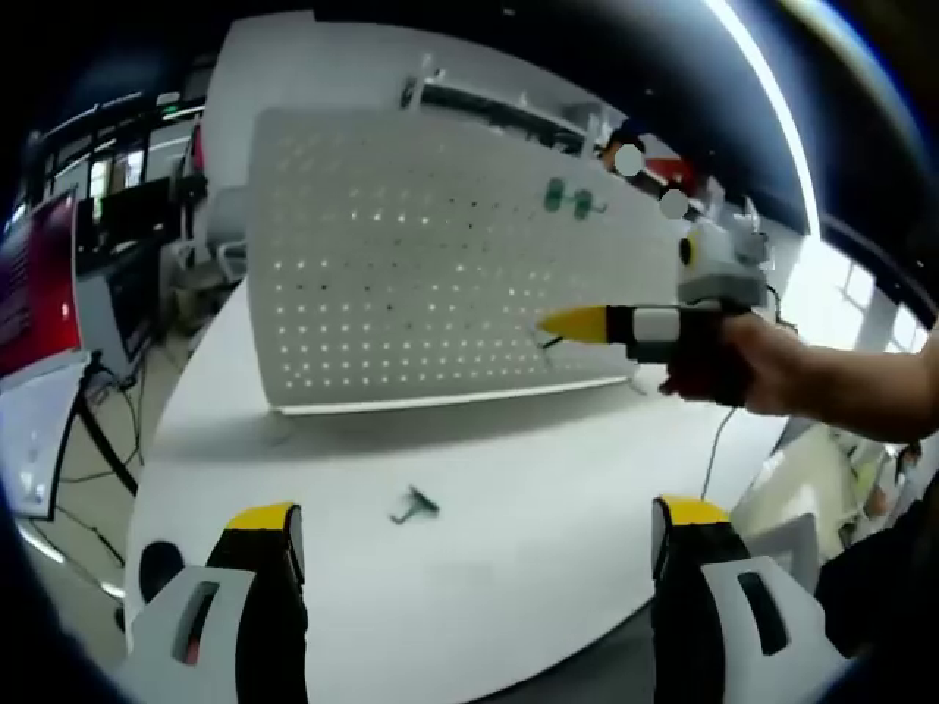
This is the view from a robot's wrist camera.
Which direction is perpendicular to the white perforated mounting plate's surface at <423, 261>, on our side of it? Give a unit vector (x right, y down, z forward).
(0.36, 0.54, -0.76)

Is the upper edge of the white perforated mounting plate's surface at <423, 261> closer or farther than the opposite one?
Closer.

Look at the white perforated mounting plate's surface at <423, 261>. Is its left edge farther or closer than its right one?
Closer.

